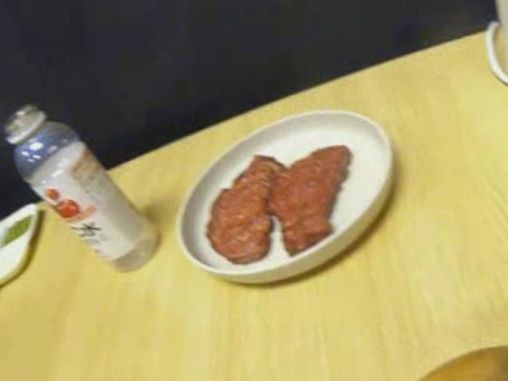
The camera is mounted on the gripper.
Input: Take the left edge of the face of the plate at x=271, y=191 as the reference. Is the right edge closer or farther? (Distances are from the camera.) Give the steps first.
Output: Normal (right, down, forward): x=-0.48, y=-0.67, z=-0.57
Result: closer
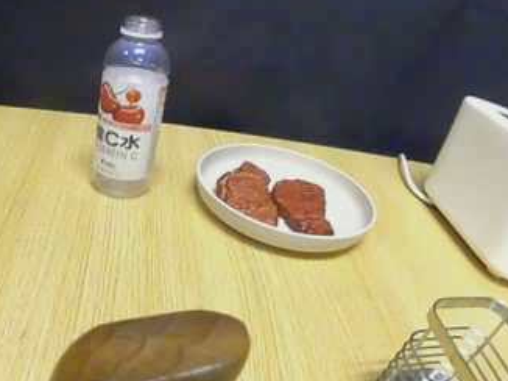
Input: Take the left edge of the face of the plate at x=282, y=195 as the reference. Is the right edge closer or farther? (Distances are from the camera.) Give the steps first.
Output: Normal (right, down, forward): x=0.25, y=-0.84, z=-0.48
Result: farther
